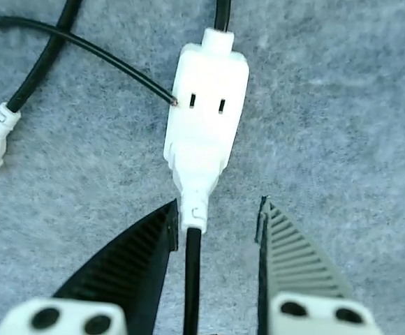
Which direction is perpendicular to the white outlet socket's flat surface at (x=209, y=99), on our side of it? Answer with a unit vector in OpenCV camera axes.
x=-0.07, y=0.19, z=-0.98
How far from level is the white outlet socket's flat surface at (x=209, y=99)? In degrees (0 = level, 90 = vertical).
21°
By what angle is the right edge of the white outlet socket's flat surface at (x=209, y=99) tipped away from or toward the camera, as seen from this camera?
3° toward
